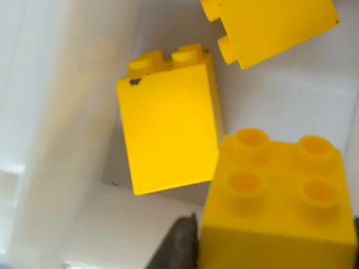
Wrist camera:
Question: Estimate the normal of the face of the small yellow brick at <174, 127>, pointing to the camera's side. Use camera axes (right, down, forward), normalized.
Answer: (-0.14, 0.28, -0.95)

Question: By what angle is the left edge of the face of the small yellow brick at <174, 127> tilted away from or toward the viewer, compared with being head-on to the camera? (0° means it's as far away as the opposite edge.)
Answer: Away by 9 deg.

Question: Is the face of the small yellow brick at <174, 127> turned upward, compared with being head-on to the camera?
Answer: No.

